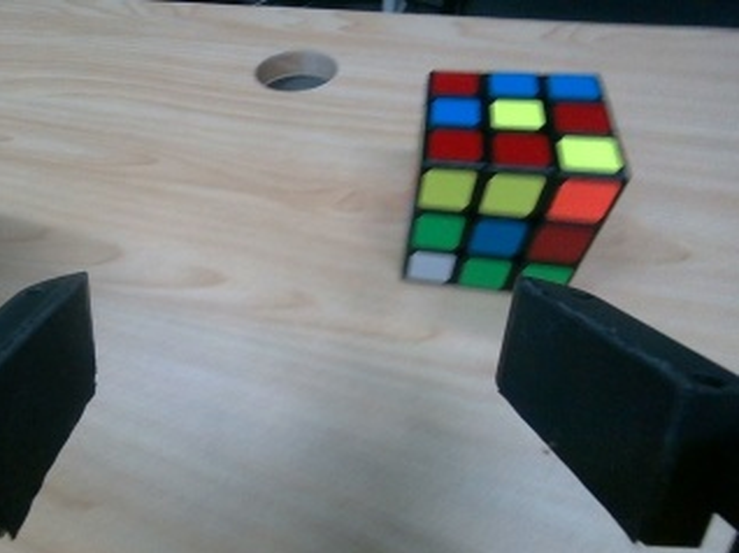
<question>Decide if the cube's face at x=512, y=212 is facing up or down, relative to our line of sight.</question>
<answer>down</answer>
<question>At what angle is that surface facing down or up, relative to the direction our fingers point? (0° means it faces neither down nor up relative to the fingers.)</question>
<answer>down by 31°</answer>
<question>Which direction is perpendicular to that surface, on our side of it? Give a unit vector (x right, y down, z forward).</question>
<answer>[-0.08, 0.73, -0.68]</answer>
